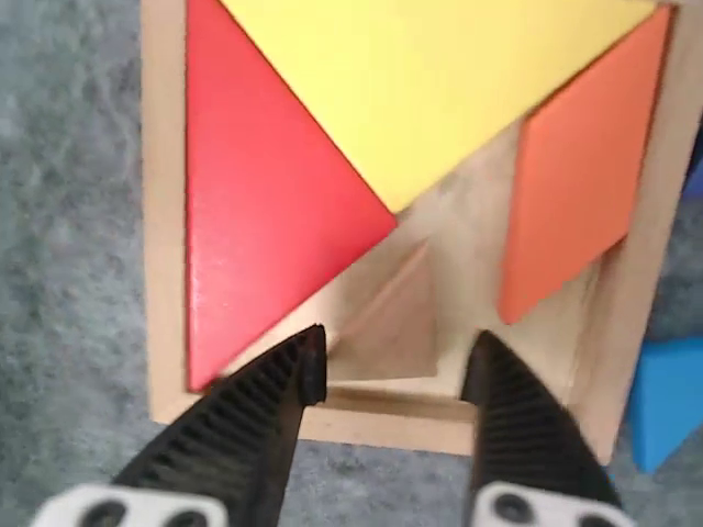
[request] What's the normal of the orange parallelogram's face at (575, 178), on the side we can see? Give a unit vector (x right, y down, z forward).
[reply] x=-0.10, y=0.28, z=-0.95
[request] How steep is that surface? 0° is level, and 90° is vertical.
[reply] 3°
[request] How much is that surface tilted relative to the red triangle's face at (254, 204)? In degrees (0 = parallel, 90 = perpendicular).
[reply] 2°
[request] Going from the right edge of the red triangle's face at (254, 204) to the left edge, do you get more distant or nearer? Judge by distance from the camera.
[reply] More distant
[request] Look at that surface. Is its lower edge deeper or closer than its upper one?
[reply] Deeper
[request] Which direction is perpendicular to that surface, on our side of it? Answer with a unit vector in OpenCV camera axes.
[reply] x=-0.07, y=0.28, z=-0.96
